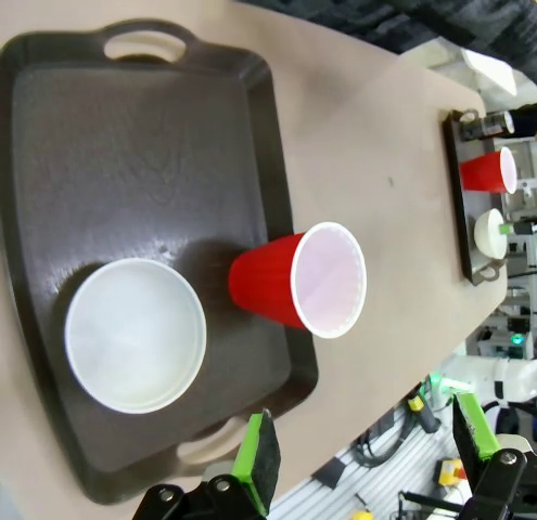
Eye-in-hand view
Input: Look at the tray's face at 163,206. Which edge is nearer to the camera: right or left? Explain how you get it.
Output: Normal (right, down, forward): [0.64, -0.04, -0.77]
Result: The left edge
